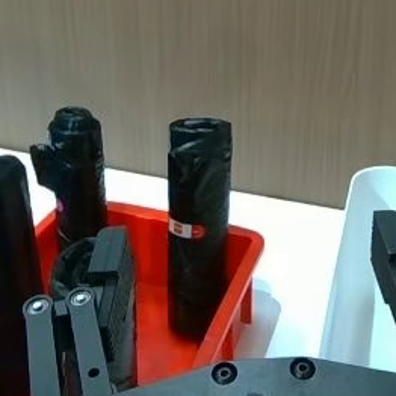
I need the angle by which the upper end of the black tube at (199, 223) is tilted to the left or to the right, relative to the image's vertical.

3° to the right

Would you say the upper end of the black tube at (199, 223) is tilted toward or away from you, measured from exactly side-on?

toward me

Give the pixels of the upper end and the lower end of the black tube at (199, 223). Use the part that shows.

(204, 118) and (194, 337)

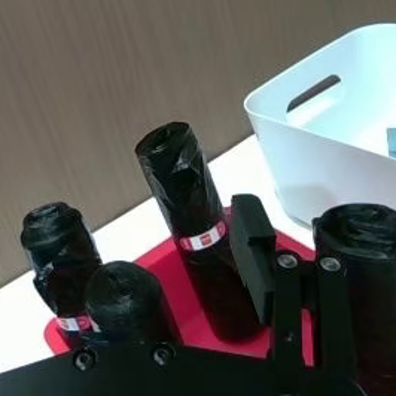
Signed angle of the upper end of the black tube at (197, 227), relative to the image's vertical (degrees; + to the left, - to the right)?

20

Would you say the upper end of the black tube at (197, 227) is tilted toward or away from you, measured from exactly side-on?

toward me

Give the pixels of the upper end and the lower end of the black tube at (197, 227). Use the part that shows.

(160, 126) and (239, 341)

